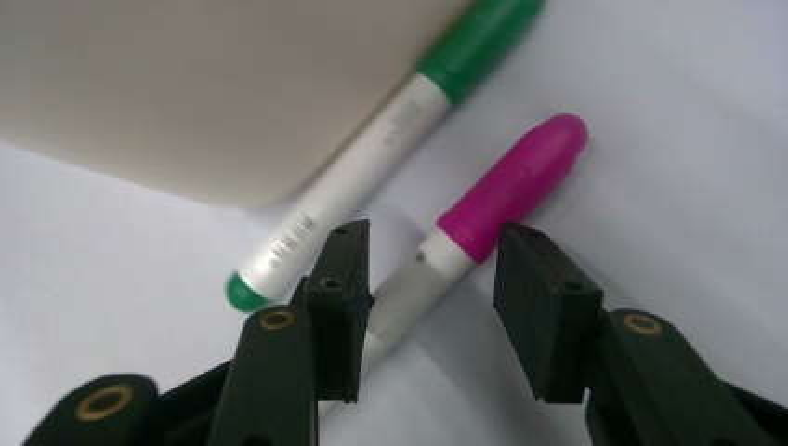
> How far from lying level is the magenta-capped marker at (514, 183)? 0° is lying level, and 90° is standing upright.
0°
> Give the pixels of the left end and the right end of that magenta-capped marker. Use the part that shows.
(454, 241) and (581, 120)
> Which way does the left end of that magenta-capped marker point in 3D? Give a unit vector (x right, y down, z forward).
x=-0.72, y=0.69, z=0.05
